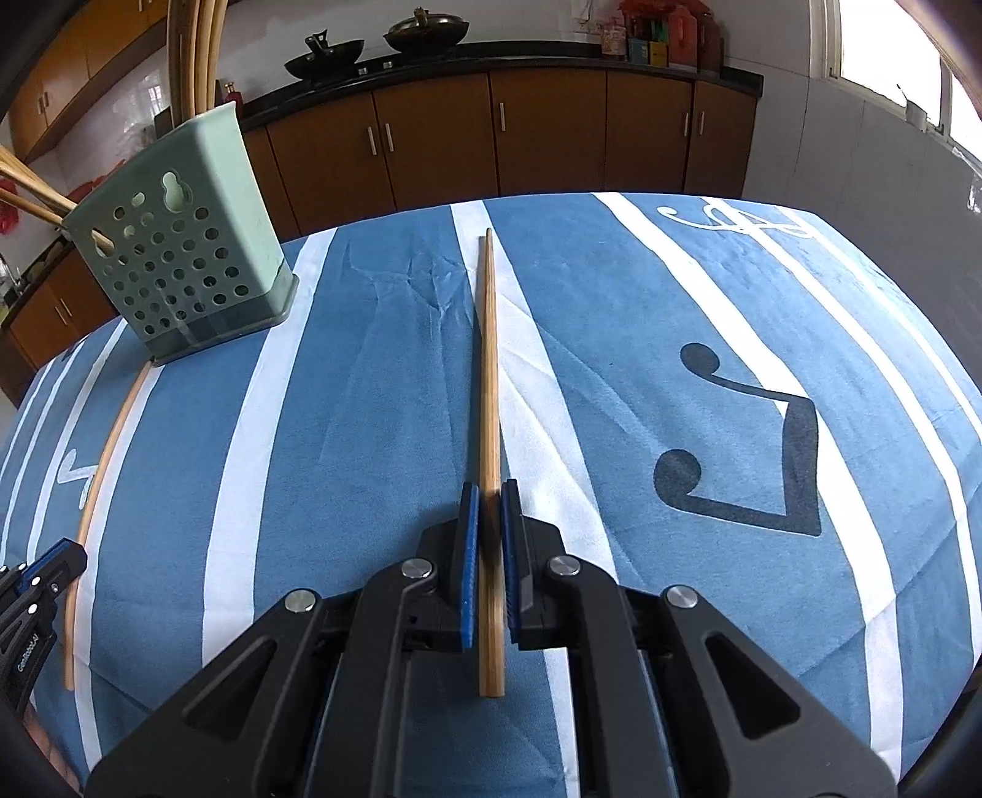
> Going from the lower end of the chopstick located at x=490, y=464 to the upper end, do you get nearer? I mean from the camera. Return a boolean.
False
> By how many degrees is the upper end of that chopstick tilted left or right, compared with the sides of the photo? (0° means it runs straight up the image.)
0°.
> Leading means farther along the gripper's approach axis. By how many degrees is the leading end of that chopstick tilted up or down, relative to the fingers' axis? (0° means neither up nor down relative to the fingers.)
36° up.
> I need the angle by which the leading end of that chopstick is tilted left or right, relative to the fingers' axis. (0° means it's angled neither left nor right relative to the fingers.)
0°.
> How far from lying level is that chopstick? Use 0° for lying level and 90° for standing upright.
0°.
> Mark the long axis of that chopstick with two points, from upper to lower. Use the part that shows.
x=489, y=228 and x=491, y=697
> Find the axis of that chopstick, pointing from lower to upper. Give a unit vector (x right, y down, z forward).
[-0.01, -0.78, 0.63]
